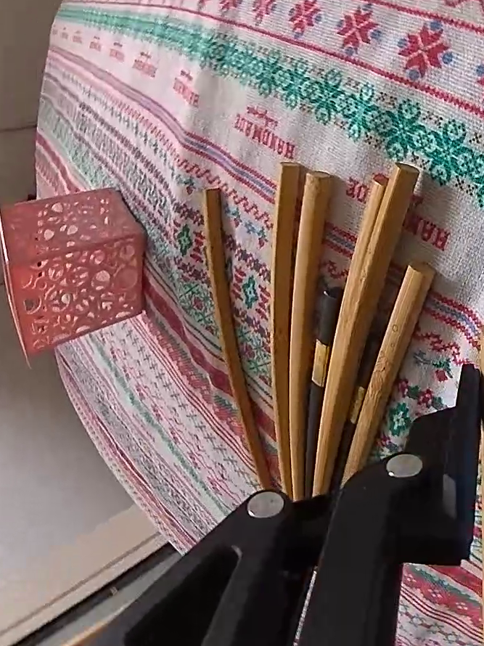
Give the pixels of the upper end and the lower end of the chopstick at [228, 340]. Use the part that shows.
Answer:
[209, 189] and [268, 488]
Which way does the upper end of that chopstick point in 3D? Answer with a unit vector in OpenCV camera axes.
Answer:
x=-0.16, y=-0.93, z=-0.33
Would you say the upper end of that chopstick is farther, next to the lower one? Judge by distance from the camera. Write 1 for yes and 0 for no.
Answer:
0
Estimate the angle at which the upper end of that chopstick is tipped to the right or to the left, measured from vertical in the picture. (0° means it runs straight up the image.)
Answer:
11 degrees left.
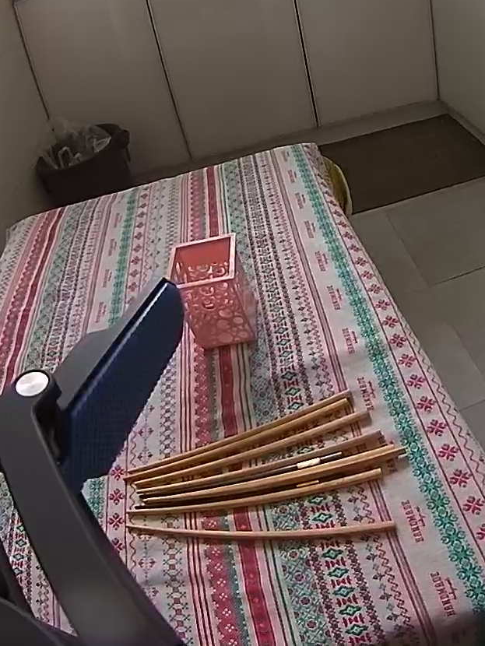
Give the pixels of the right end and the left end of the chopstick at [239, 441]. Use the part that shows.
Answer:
[351, 396] and [124, 475]
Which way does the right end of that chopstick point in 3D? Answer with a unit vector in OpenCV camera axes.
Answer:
x=0.93, y=-0.37, z=-0.06
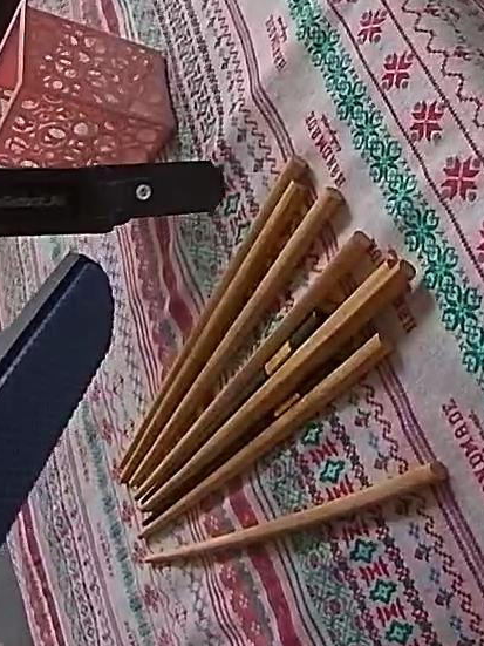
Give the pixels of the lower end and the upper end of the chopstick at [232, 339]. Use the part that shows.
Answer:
[133, 487] and [333, 188]
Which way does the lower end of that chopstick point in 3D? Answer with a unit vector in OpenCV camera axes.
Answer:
x=-0.43, y=0.65, z=0.62
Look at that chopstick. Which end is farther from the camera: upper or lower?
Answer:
Lower.
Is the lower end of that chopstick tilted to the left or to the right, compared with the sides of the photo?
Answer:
Left.
